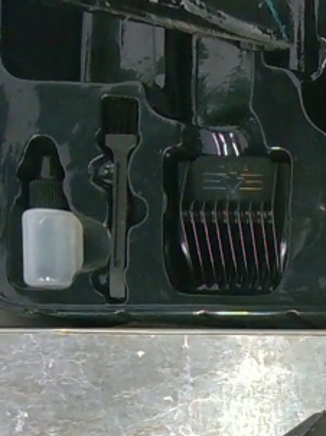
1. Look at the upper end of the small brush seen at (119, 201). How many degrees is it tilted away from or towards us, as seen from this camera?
away by 13°
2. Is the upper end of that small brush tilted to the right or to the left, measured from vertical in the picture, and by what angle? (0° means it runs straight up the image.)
right by 1°
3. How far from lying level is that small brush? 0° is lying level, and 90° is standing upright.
0°
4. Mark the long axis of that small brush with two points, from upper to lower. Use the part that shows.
(121, 96) and (118, 300)
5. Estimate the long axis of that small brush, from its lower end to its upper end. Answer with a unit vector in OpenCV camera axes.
[0.06, -0.98, 0.20]
